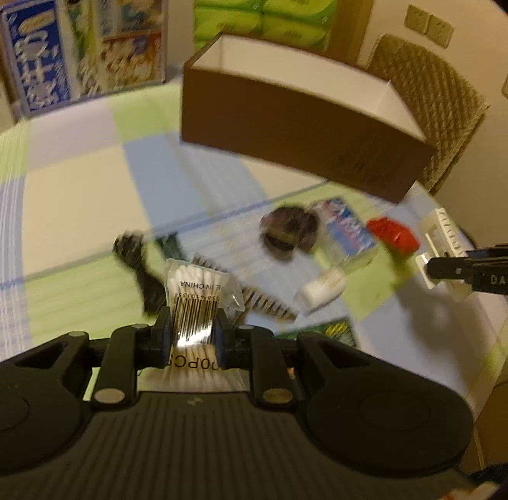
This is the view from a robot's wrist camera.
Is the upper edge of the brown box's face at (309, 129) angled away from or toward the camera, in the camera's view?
Toward
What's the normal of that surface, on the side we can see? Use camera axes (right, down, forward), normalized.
[-0.17, 0.80, -0.57]
